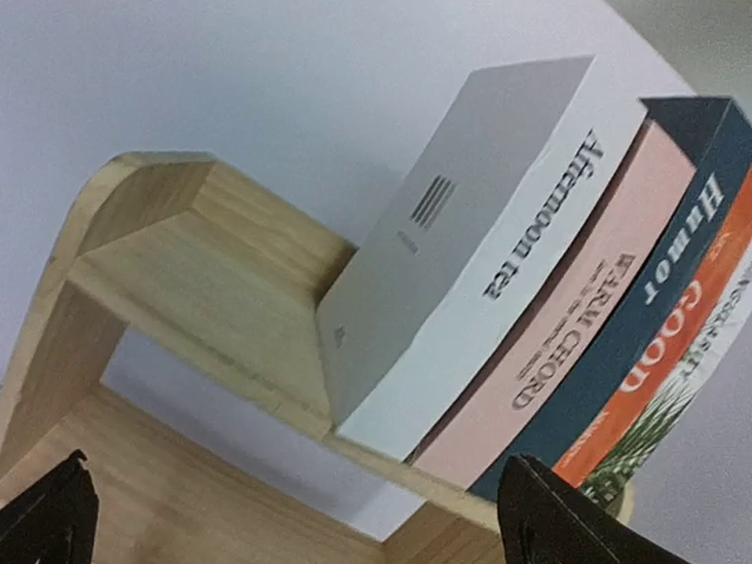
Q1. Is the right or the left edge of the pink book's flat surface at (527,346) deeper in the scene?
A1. Right

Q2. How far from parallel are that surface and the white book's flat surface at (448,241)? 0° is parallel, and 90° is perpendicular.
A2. 87 deg

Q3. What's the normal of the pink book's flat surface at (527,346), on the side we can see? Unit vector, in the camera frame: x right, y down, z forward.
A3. (0.15, 0.34, -0.93)

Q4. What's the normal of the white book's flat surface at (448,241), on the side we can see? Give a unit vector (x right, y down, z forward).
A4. (-0.81, -0.47, -0.36)

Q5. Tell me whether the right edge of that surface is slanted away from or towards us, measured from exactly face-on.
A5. Towards

